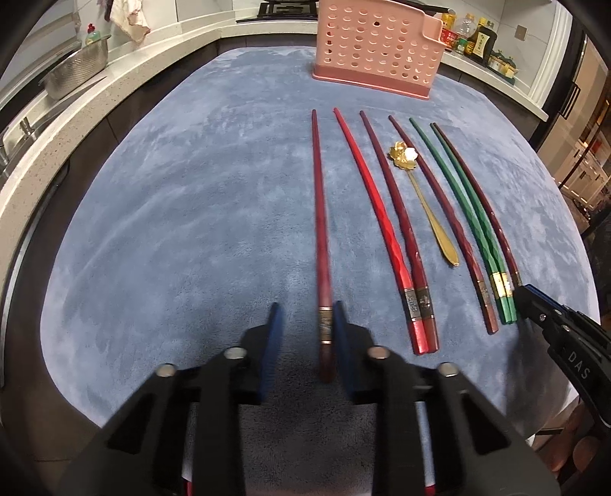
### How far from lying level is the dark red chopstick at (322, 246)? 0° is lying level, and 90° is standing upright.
0°

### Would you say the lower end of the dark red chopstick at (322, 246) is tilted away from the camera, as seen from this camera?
No

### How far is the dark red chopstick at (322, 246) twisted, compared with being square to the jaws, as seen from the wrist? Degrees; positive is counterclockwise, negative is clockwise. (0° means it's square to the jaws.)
1

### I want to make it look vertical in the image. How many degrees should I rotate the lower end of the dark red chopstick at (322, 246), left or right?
Turn it 3° left

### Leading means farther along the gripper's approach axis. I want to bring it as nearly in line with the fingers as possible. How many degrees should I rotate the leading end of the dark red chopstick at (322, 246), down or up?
Turn it 46° down

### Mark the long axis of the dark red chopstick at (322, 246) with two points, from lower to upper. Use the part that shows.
(326, 382) and (313, 110)

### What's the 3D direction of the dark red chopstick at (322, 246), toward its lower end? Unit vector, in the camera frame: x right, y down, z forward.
(0.01, 0.88, -0.47)

